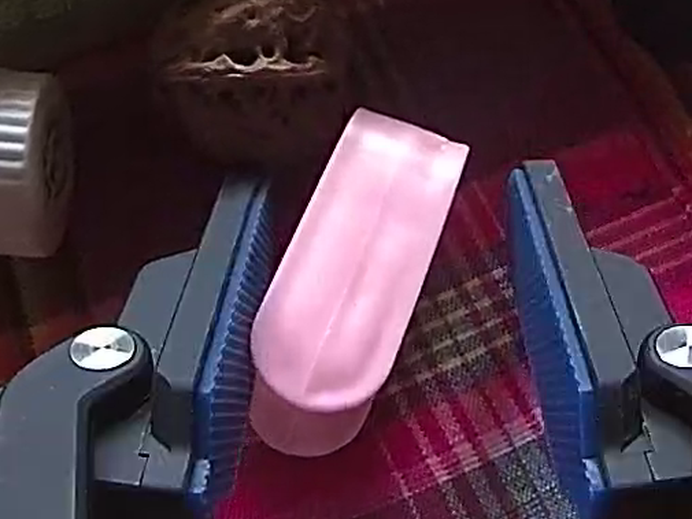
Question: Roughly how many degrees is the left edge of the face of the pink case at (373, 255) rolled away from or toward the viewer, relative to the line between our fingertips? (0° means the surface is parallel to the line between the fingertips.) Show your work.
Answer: Normal (right, down, forward): (0.10, -0.43, -0.90)
Line between the fingertips: (1.00, 0.01, -0.04)
Result: 8° toward the viewer

